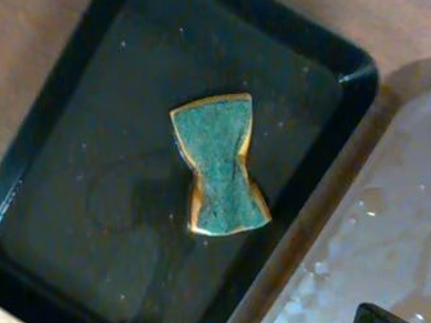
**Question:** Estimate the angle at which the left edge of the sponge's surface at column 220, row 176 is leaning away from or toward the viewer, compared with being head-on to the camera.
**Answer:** 3 degrees away

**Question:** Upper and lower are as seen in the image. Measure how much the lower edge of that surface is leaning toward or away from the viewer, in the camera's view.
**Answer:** 6 degrees away

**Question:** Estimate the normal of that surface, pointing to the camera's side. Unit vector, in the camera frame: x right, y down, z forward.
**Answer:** x=-0.07, y=0.07, z=-1.00

